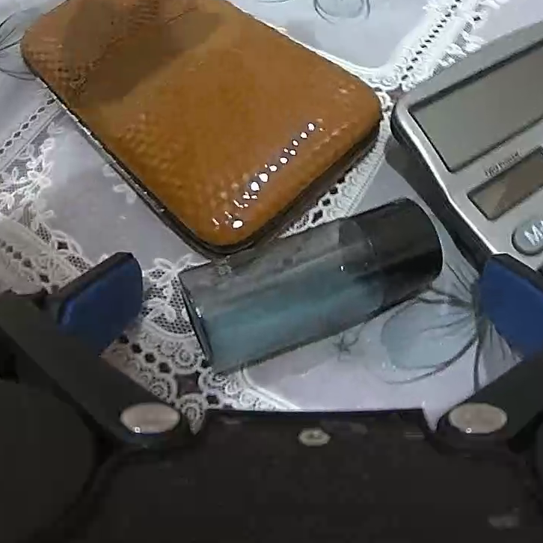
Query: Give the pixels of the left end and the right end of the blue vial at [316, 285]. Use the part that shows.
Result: [194, 333] and [437, 231]
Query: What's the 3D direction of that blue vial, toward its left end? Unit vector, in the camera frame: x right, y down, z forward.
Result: x=-0.92, y=0.36, z=-0.17
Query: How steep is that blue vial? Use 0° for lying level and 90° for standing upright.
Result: 7°
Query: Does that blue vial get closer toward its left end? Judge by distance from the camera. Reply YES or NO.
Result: YES
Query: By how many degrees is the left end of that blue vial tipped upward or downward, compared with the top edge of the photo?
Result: 23° down
